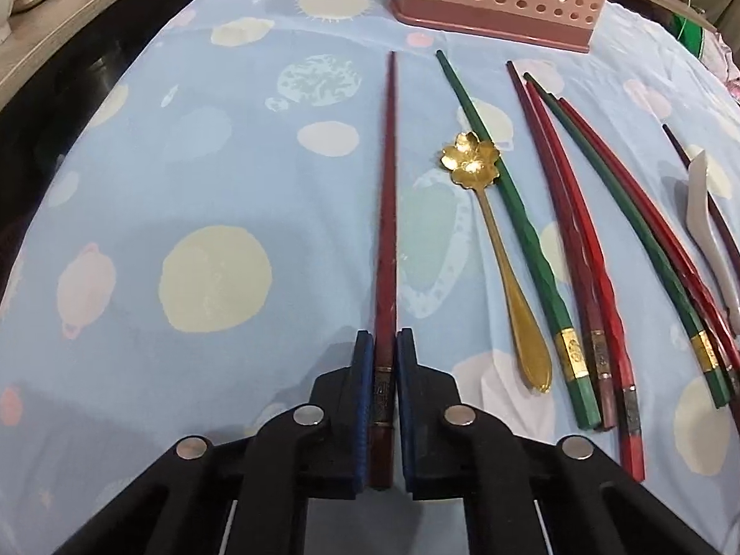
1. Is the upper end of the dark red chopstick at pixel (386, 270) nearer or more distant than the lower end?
more distant
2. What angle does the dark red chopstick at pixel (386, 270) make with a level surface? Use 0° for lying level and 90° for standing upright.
3°
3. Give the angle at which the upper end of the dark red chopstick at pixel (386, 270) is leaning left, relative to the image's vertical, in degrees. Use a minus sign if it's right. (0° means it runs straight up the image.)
-1
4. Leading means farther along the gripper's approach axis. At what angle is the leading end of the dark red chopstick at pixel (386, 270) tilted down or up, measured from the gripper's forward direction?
up by 39°
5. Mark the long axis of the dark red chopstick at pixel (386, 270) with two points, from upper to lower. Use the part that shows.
(391, 51) and (380, 488)
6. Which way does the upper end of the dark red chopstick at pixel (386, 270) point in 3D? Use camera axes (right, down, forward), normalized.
(0.05, -0.86, 0.50)
